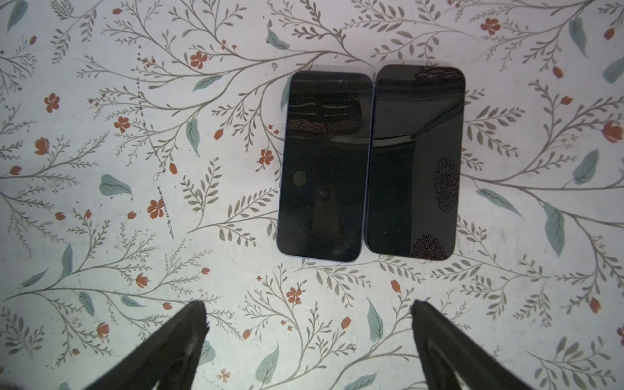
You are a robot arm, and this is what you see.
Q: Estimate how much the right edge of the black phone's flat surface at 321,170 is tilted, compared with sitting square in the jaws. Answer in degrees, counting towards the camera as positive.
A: 2
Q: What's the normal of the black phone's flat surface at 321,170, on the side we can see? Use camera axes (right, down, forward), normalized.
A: (-0.03, -0.03, -1.00)
